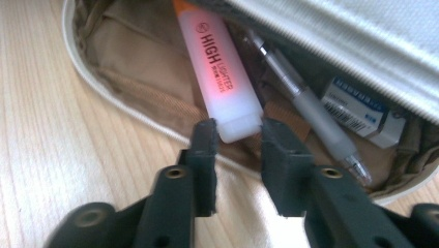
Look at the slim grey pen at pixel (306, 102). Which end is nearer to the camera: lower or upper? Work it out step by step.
Ends: upper (250, 28); lower (368, 184)
Axis, lower to upper (right, down, forward): (-0.49, -0.82, 0.29)
Result: lower
